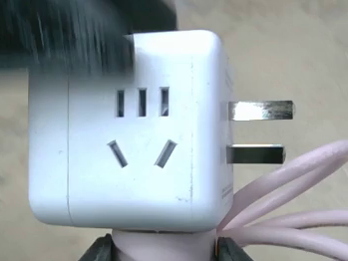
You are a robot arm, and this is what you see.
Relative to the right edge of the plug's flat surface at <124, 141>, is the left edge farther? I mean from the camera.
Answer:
yes
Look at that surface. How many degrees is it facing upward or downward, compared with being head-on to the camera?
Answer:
up by 1 degree
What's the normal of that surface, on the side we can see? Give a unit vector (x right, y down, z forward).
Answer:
[-0.22, -0.05, -0.97]
